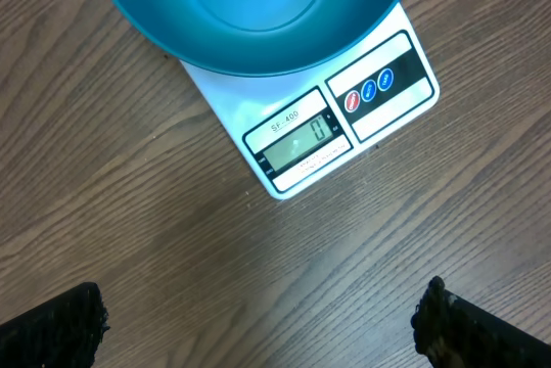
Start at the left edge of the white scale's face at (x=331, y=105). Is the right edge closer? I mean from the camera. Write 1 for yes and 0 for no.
0
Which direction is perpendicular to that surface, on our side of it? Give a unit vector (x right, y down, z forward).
(0.10, 0.26, -0.96)
